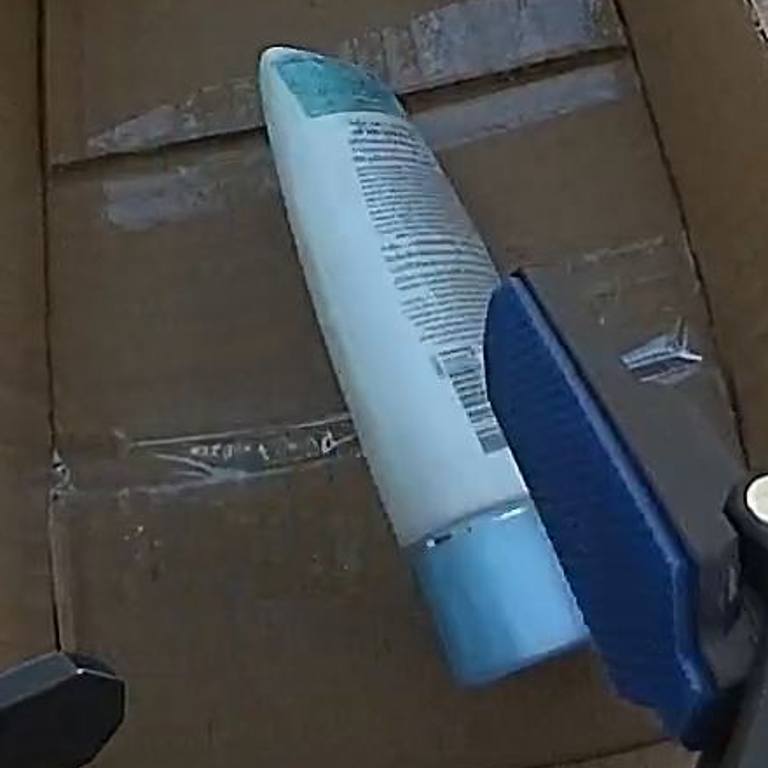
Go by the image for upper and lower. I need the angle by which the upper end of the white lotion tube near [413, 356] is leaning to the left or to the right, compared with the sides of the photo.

16 degrees left

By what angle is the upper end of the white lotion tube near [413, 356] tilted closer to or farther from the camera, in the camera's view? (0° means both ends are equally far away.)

22 degrees farther

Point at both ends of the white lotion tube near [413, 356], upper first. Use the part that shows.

[312, 34] and [502, 677]

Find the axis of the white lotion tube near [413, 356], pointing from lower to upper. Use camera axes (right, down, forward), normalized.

x=-0.26, y=-0.91, z=0.33

